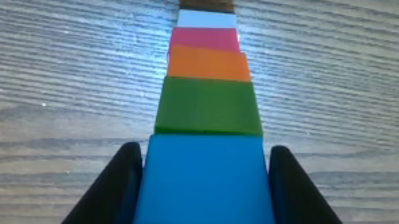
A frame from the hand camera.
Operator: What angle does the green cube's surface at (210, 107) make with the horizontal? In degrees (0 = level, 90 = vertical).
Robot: 88°.
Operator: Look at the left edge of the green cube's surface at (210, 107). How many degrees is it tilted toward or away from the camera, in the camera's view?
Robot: Toward by 4°.
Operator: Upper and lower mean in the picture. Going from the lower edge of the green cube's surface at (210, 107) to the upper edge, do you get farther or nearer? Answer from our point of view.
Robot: Farther.
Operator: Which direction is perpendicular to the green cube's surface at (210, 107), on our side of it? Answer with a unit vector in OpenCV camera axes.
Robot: x=0.03, y=-0.88, z=-0.46
